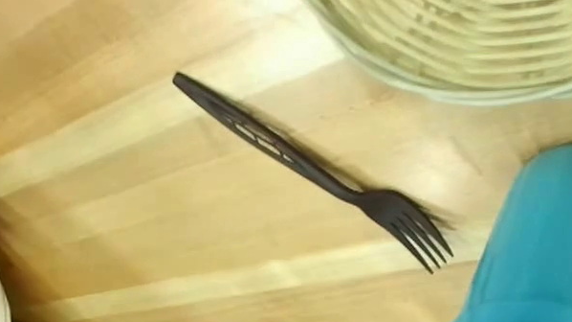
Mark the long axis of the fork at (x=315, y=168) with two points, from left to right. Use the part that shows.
(x=171, y=79) and (x=454, y=253)

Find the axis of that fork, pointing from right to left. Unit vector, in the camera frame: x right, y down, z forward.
[-0.86, -0.51, 0.01]

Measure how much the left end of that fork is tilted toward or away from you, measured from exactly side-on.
2 deg toward

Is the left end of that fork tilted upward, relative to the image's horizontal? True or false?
True

